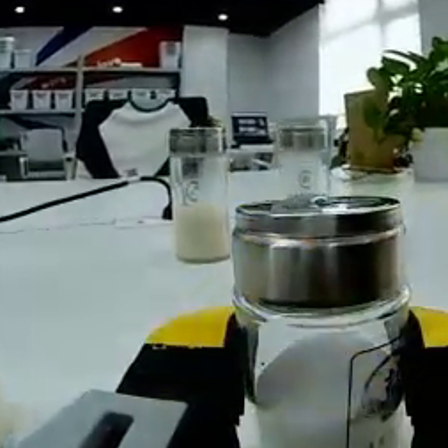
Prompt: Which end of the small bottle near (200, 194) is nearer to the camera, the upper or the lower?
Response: Upper

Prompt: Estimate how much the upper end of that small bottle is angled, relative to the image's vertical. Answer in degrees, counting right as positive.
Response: -4

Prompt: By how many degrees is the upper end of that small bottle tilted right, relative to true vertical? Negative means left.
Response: -1

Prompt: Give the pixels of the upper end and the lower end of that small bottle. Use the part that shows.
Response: (196, 127) and (206, 261)

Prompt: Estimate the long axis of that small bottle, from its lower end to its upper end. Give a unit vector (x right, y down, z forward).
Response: (-0.07, -0.97, -0.25)

